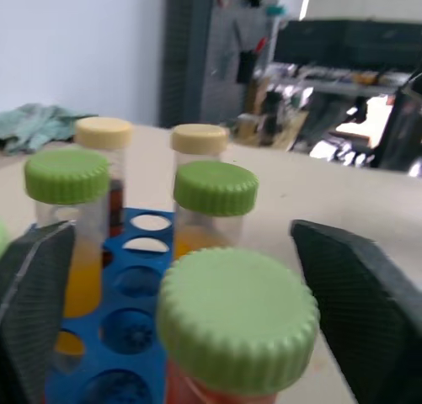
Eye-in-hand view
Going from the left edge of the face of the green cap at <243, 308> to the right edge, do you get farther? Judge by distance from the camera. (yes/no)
yes
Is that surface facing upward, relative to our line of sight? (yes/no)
yes
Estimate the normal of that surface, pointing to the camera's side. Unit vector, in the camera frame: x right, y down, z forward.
x=0.13, y=-0.89, z=-0.44
